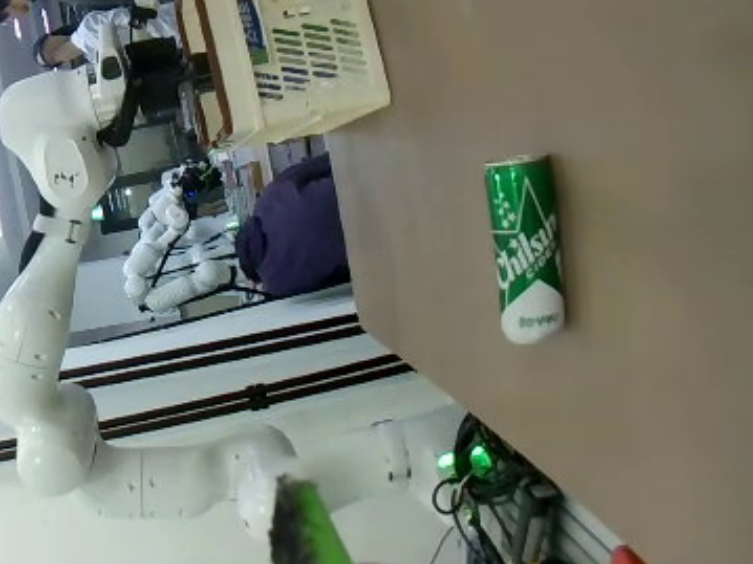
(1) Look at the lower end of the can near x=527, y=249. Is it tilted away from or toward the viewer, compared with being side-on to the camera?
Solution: away
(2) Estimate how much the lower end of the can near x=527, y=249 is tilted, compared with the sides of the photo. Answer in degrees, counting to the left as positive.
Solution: -5
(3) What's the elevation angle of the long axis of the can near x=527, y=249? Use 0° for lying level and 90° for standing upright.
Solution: 1°
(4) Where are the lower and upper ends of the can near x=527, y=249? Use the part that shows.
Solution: x=532, y=342 and x=517, y=156
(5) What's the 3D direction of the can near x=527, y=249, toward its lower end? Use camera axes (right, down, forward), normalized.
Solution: (0.11, 0.98, 0.16)
